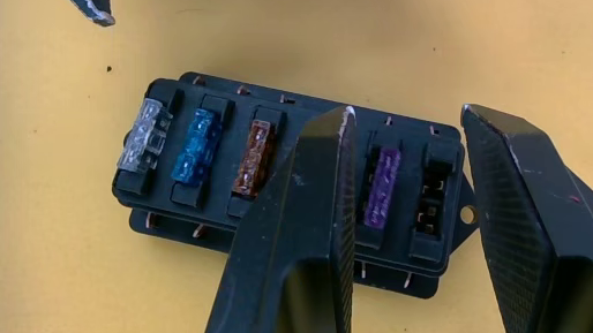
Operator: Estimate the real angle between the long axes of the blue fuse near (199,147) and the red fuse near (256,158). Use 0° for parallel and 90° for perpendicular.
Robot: 3°
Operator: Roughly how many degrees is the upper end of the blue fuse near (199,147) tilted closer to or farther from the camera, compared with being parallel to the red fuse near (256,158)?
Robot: 0°
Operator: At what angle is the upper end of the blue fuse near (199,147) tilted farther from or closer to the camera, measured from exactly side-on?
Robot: 9° farther
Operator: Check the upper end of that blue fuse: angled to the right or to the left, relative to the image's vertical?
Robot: right
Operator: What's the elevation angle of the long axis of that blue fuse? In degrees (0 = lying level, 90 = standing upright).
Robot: 5°
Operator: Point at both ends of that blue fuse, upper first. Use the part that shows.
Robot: (212,112) and (186,184)
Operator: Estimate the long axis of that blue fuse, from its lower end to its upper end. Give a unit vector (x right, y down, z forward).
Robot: (0.25, -0.95, 0.17)
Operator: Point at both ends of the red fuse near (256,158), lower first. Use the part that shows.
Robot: (246,196) and (265,121)
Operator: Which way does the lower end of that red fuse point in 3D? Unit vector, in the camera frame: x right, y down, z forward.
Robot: (-0.20, 0.97, -0.16)
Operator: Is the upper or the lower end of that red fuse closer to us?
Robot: lower
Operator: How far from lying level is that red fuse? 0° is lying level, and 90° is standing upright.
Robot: 4°
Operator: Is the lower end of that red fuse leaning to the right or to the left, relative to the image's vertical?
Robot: left
